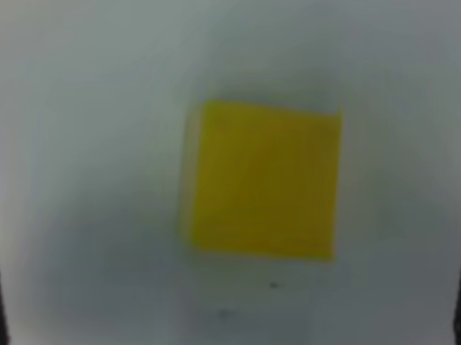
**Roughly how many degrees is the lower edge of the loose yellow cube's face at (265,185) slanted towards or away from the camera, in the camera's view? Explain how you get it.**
Normal (right, down, forward): [0.16, -0.04, -0.99]
Result: 1° towards

